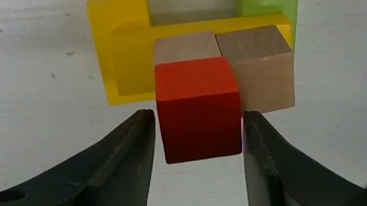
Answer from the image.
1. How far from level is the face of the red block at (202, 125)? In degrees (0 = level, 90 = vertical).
2 deg.
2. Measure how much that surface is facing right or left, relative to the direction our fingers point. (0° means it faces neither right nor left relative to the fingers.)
Right by 8 deg.
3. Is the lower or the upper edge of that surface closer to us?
The upper edge.
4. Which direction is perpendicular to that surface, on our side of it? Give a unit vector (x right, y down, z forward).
x=0.07, y=0.53, z=-0.85
